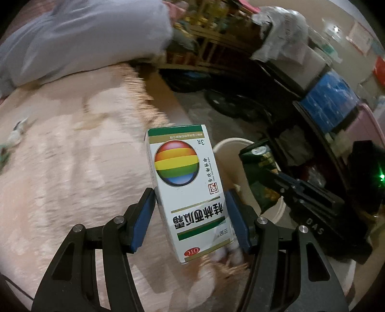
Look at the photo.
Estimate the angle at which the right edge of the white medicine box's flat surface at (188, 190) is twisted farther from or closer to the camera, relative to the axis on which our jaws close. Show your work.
Normal (right, down, forward): (0.35, -0.22, -0.91)
Line between the fingertips: (1.00, 0.01, 0.03)
Result: 19° farther
